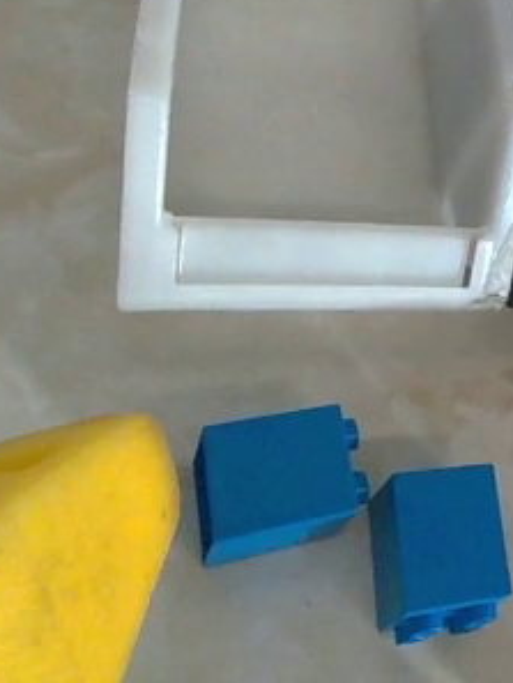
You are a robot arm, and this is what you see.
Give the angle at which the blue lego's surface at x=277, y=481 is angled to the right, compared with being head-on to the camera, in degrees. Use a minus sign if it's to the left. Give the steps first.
Normal (right, down, forward): x=0.09, y=-0.37, z=-0.92
Result: 6

